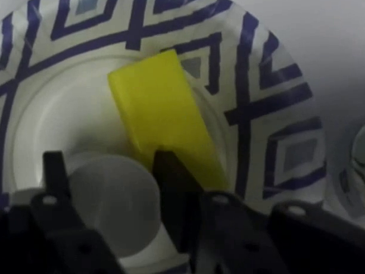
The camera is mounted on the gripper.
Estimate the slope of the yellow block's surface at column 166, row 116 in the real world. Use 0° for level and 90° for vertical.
2°
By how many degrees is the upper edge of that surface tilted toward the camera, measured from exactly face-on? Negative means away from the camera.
-6
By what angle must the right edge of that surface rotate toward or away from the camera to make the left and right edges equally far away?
turn it toward the camera by 8°
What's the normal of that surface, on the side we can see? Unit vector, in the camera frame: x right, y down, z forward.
(0.17, -0.06, -0.98)
